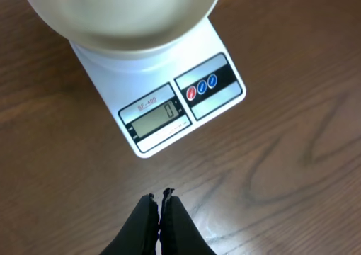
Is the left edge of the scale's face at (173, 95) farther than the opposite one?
no
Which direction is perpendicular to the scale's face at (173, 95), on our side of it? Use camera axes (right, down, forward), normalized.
[0.23, 0.04, -0.97]
